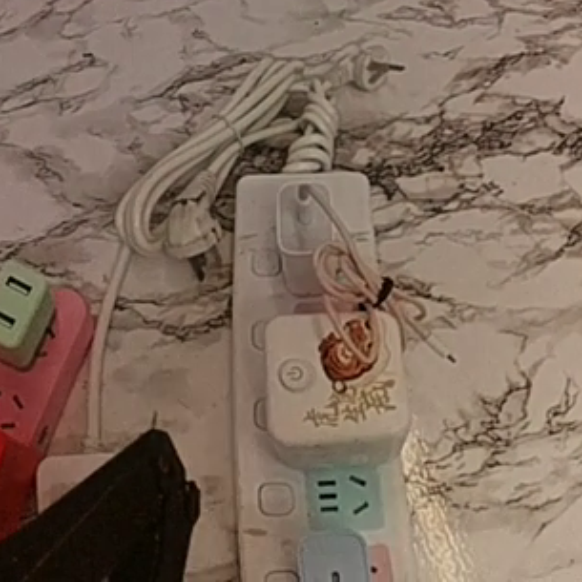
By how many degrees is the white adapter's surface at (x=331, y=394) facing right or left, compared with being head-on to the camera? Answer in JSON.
{"direction": "left", "degrees": 3}
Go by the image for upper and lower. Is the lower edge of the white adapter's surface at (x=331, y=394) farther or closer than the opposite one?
Closer
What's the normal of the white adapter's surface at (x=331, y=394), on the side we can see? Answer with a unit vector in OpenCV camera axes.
[-0.09, -0.43, -0.90]
